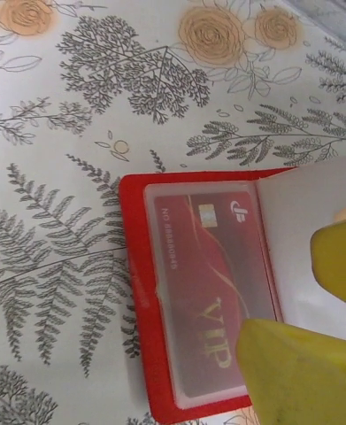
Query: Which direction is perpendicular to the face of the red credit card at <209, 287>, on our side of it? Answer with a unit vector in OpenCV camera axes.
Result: (0.48, -0.22, -0.85)
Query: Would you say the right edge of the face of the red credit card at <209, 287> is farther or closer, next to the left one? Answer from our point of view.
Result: Farther.
